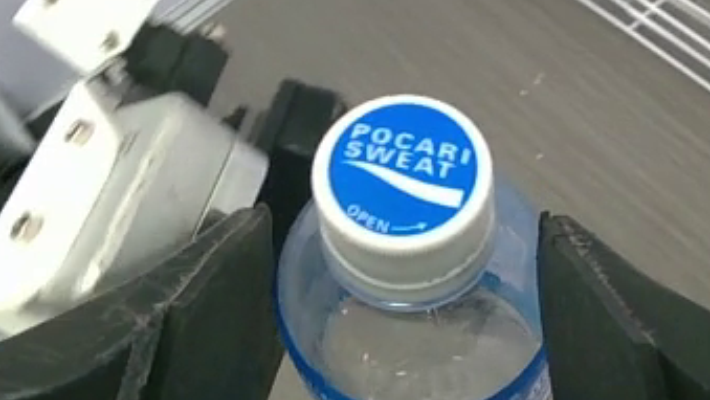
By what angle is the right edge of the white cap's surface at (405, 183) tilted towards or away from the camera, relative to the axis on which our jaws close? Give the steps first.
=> Normal (right, down, forward): [-0.13, -0.44, -0.89]
Line between the fingertips: [1.00, 0.01, -0.06]
Result: 5° towards
